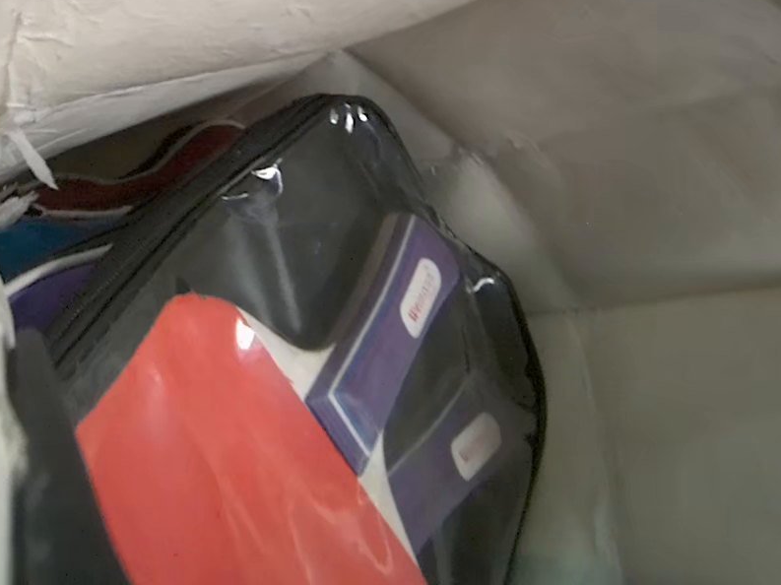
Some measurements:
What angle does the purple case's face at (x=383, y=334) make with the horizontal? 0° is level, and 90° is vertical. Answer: 26 deg
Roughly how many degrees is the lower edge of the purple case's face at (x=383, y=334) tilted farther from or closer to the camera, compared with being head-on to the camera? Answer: 2 deg closer to the camera
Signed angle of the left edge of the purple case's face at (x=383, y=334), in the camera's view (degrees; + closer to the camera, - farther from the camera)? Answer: 53
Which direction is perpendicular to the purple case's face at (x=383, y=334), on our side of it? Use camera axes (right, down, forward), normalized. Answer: x=0.81, y=-0.06, z=-0.59
